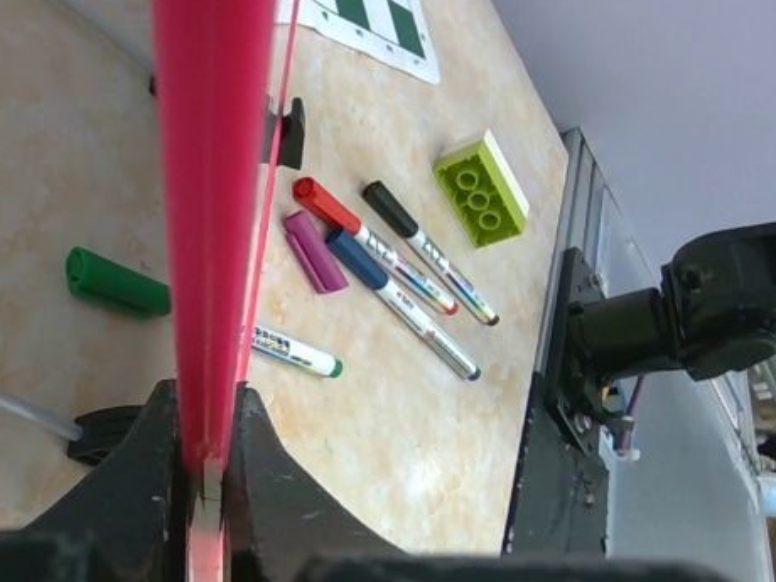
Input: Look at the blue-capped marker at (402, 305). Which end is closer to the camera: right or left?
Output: Left
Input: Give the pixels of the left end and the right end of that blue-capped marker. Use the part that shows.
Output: (330, 234) and (477, 379)
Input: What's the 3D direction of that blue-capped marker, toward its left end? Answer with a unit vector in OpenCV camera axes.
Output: (-0.53, -0.53, -0.66)
